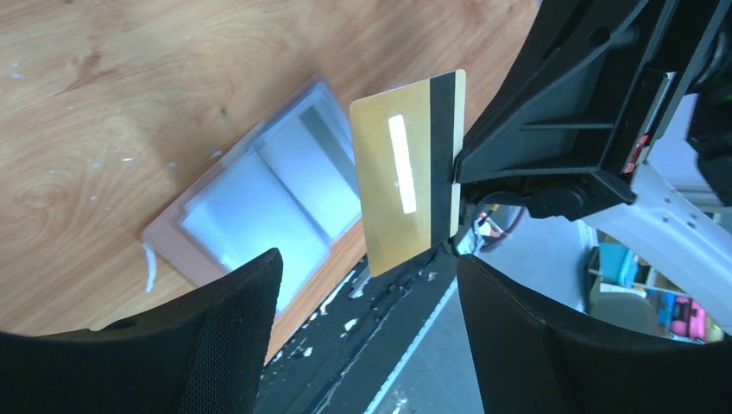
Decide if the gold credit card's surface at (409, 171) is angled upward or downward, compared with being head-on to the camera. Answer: downward
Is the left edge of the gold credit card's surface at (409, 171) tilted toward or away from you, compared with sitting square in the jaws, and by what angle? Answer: toward me by 32°
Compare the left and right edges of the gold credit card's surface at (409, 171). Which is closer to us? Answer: the left edge
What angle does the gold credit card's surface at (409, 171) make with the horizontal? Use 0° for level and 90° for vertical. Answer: 21°
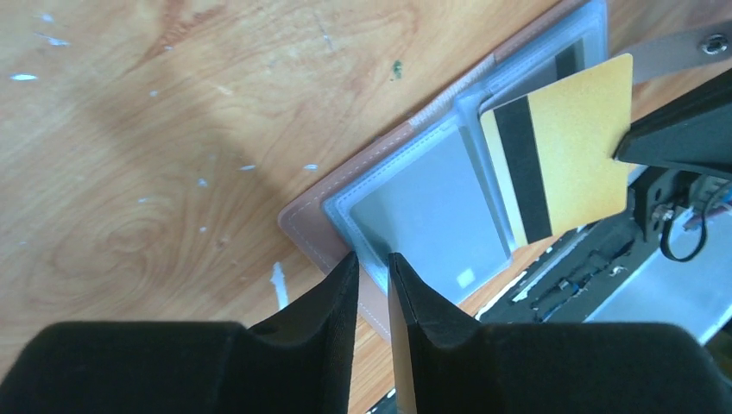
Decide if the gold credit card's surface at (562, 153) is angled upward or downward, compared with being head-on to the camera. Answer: downward
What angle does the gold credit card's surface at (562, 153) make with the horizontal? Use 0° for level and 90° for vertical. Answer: 27°
